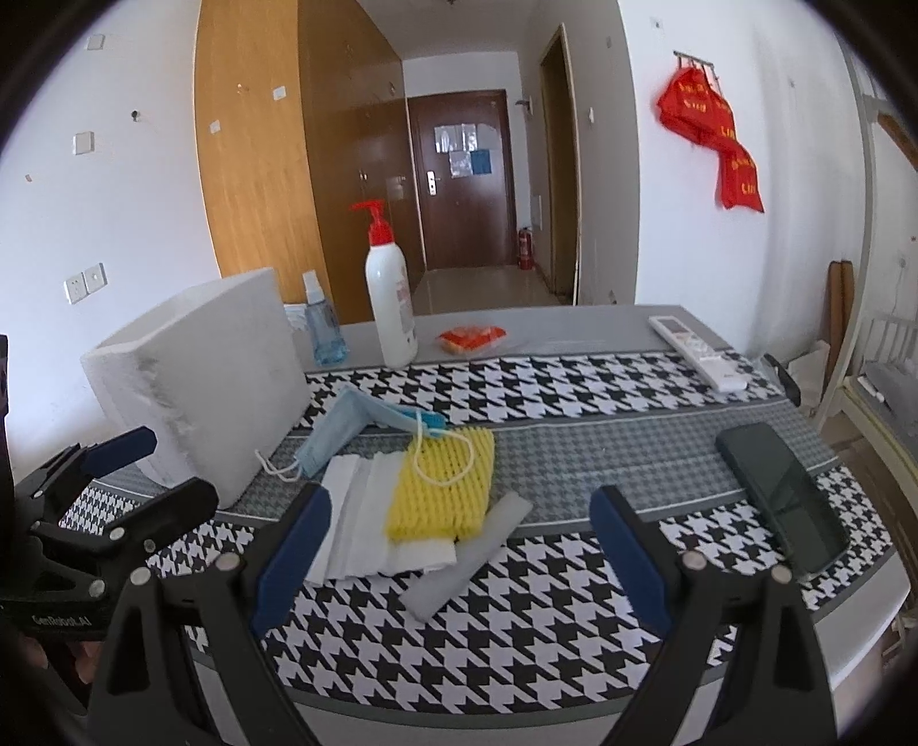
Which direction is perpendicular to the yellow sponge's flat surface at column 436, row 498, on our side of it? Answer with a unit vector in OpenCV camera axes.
(-0.17, -0.89, -0.42)
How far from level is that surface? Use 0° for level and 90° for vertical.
7°
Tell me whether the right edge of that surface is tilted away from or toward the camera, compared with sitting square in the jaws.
toward
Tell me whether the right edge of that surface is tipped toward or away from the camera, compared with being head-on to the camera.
toward
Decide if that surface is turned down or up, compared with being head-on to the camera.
up
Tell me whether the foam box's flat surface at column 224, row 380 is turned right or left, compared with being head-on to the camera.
right
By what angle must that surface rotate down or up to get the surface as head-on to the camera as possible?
turn it 1° up
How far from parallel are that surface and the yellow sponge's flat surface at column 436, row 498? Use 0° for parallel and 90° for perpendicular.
84°
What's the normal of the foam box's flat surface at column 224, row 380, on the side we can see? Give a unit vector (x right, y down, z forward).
(0.98, 0.02, -0.20)
